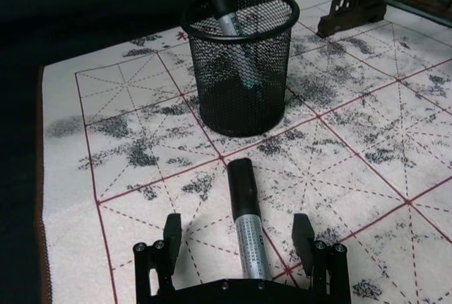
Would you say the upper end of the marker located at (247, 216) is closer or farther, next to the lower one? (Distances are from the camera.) farther
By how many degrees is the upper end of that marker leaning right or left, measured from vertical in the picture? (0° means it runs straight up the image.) left by 8 degrees
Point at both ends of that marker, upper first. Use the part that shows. (239, 159) and (256, 281)
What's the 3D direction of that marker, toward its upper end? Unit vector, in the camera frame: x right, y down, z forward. (-0.09, -0.82, 0.57)
